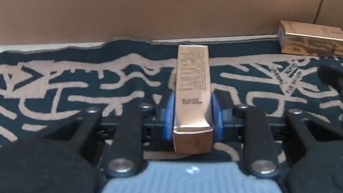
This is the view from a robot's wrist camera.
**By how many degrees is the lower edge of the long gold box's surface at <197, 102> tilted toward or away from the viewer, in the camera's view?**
38 degrees toward the viewer

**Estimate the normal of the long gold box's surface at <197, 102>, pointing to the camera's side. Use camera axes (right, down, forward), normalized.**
x=-0.07, y=-0.64, z=-0.77

